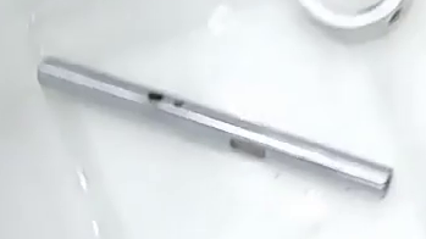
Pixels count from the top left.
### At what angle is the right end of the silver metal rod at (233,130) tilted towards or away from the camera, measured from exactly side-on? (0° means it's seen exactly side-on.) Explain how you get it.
Ends: right (390,182); left (37,68)
Axis, left to right (right, down, forward): x=0.86, y=0.28, z=-0.44
Result: 26 deg towards the camera

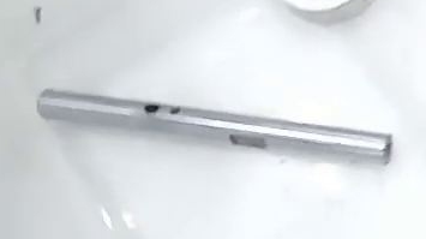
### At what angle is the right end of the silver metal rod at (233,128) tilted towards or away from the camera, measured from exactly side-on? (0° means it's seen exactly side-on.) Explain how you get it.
Ends: right (391,150); left (37,101)
Axis, left to right (right, down, forward): x=0.86, y=0.13, z=-0.48
Result: 29 deg towards the camera

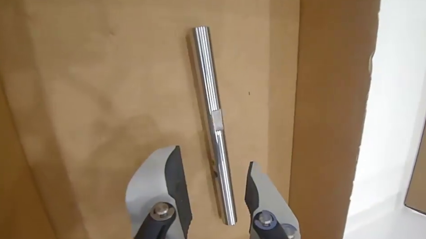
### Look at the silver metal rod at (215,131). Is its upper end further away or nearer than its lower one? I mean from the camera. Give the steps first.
Ends: upper (200,26); lower (229,225)
Axis, lower to upper (right, down, forward): x=-0.15, y=-0.97, z=-0.19
Result: nearer

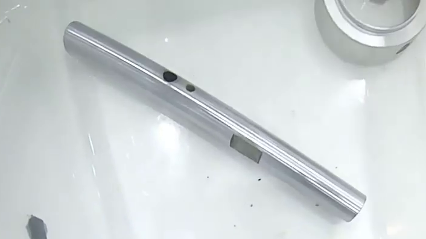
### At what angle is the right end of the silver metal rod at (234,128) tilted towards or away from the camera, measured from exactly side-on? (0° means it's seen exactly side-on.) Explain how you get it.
Ends: right (359,211); left (65,29)
Axis, left to right (right, down, forward): x=0.85, y=0.45, z=-0.27
Result: 15 deg towards the camera

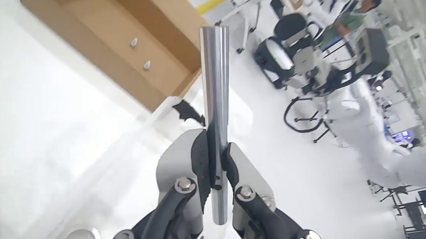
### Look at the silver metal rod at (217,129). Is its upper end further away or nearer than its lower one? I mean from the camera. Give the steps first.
Ends: upper (215,26); lower (219,224)
Axis, lower to upper (right, down, forward): x=-0.03, y=-0.95, z=-0.32
Result: nearer

